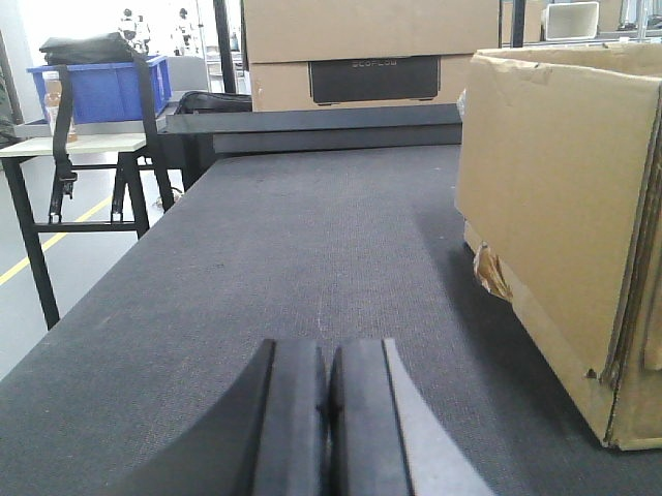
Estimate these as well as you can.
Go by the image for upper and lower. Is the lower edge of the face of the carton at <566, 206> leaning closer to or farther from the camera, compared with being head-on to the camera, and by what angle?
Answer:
farther from the camera by 6°
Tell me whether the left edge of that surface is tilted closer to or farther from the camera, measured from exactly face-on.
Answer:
farther from the camera
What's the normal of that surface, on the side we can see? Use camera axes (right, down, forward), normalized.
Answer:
(-1.00, 0.05, -0.01)
